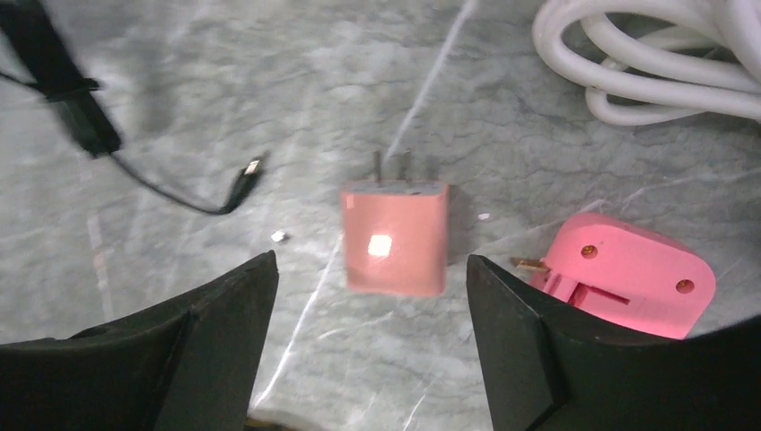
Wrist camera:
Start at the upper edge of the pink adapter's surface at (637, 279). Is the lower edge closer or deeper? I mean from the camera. deeper
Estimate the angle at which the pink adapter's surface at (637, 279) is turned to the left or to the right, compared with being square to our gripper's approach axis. to the left by 16 degrees
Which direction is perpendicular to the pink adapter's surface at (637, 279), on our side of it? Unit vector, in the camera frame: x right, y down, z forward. [-0.25, 0.26, -0.93]
